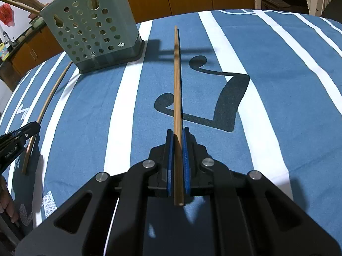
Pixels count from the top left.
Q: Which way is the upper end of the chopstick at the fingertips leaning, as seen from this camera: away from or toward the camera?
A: Away
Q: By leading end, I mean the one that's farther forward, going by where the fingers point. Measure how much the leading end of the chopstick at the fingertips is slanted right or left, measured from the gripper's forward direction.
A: 1° left
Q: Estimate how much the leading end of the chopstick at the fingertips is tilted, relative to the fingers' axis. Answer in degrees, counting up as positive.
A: 33
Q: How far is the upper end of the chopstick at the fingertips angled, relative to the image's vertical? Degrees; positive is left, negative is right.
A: 1
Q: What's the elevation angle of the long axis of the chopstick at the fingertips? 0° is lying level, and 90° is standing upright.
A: 2°
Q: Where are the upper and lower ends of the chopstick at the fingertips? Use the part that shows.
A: (176,25) and (179,205)
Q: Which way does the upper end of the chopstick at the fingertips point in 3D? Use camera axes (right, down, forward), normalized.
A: [0.02, -0.87, 0.50]
